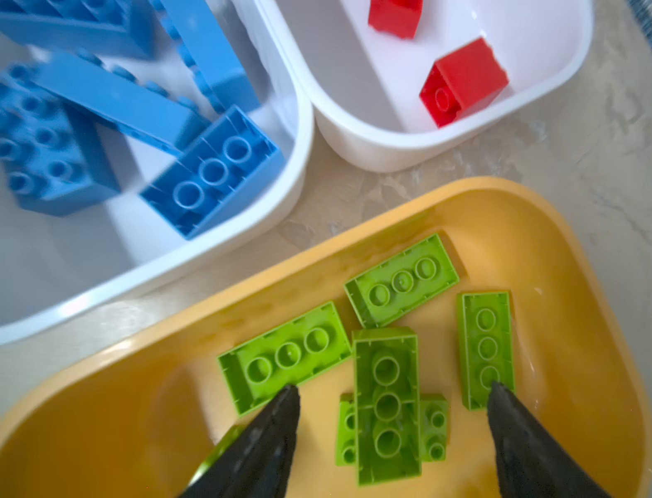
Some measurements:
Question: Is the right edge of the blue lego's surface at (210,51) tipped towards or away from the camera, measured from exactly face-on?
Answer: Towards

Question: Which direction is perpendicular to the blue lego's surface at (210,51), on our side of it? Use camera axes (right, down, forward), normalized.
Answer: [-0.07, -0.06, -1.00]

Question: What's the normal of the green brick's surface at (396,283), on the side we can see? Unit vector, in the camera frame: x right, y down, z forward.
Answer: [-0.07, -0.04, -1.00]

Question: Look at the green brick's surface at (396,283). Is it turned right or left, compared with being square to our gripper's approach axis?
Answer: Right

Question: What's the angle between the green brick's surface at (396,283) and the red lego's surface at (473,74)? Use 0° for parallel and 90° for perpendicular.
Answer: 5 degrees

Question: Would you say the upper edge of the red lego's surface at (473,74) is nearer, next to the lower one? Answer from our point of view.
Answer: No

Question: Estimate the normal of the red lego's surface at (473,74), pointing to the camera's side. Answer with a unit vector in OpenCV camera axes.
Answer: [-0.04, -0.12, -0.99]

